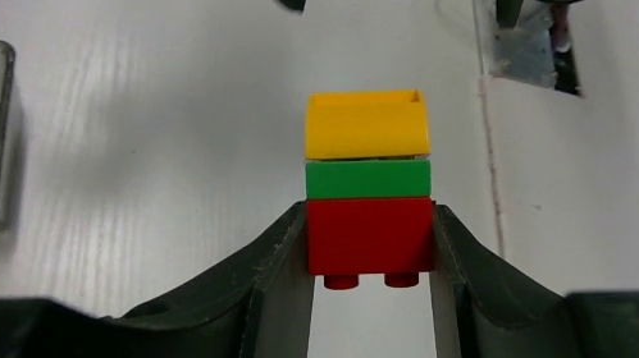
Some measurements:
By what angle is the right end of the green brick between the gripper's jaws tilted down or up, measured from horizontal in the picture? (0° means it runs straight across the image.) 2° up.
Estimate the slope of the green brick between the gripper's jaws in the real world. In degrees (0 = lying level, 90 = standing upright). 27°.
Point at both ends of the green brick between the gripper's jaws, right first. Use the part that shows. 430,177 and 306,181
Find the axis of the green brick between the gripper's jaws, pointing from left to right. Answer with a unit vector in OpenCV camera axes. [0.99, -0.03, -0.11]
